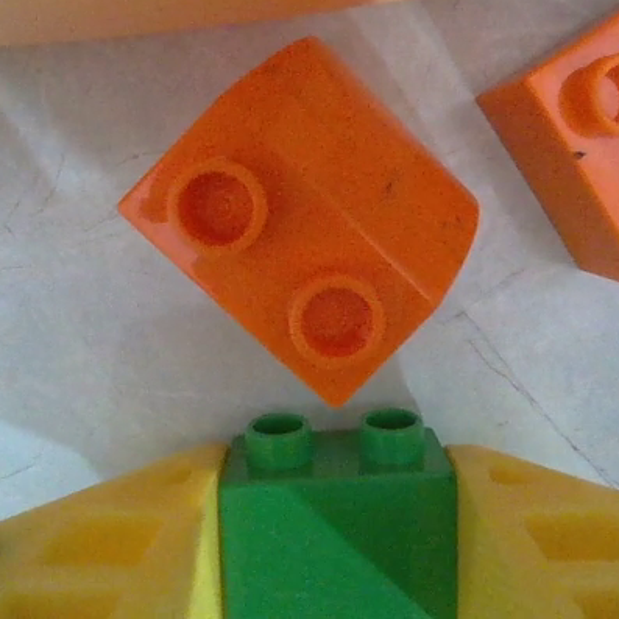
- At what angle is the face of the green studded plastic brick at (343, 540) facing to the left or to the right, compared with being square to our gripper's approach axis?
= 3° right
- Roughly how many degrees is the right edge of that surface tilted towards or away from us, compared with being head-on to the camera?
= 4° away
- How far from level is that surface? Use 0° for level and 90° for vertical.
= 4°
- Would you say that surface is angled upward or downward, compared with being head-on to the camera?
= Down
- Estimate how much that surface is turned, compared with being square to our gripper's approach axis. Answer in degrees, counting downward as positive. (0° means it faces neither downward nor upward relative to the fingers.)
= -24
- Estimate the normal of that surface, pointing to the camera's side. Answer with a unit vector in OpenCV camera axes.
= [0.01, 0.14, -0.99]
